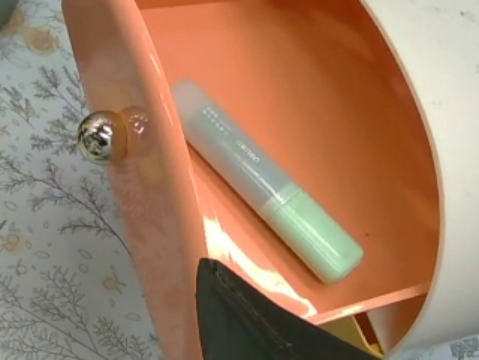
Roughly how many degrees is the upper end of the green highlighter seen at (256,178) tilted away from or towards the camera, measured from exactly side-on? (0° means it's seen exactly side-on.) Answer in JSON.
{"direction": "away", "degrees": 8}
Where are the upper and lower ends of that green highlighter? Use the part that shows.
(170,88) and (348,273)
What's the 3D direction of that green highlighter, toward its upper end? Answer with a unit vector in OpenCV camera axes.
[-0.67, -0.73, 0.15]
